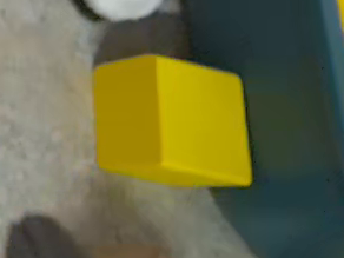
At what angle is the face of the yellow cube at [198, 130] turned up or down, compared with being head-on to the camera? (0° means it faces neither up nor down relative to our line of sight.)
up by 9°
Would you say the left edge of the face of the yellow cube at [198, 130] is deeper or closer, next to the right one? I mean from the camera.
closer
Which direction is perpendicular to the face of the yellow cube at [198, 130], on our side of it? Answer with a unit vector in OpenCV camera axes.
x=0.67, y=-0.11, z=-0.73
